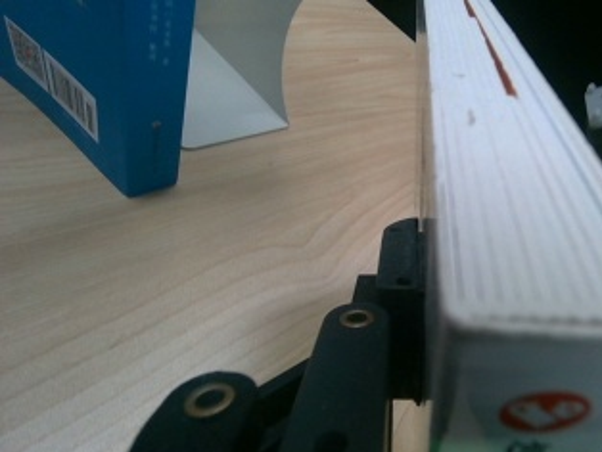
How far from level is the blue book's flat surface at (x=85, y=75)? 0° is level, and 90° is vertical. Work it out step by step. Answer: Normal (right, down, forward): x=-0.68, y=0.42, z=-0.60
Up: x=0.27, y=-0.62, z=-0.74
Result: 89 deg
